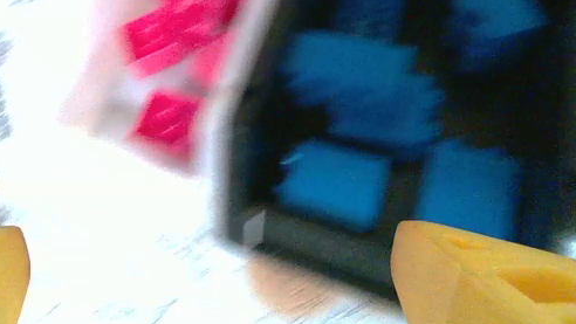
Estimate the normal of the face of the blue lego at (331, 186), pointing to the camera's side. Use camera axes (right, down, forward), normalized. (-0.10, -0.29, -0.95)
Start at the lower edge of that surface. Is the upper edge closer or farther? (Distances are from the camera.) farther
